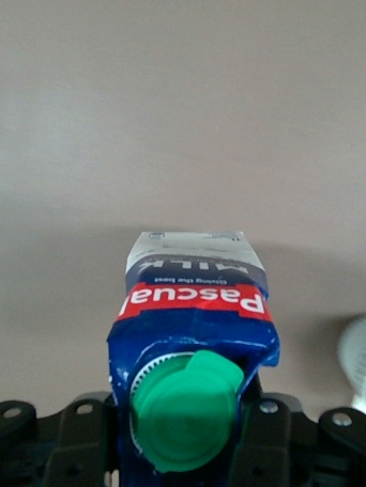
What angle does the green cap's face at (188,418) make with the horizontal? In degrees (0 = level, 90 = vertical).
13°
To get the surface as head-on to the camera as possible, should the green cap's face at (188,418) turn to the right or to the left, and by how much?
turn it left by 3°
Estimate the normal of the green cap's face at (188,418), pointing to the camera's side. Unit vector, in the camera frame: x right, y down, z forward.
(0.03, -0.04, -1.00)
